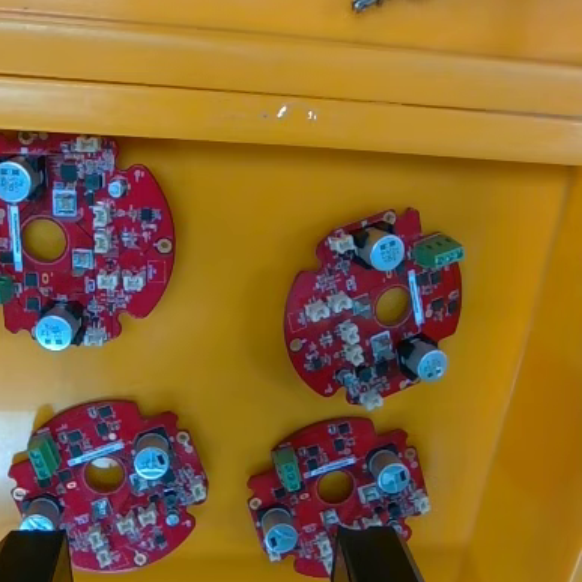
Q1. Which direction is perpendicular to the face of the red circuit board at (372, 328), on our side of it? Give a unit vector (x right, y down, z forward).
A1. x=0.41, y=0.31, z=-0.86

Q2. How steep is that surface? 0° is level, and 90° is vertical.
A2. 11°

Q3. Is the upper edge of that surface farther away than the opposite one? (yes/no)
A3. No

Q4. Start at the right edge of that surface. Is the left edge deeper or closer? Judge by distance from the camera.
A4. Closer

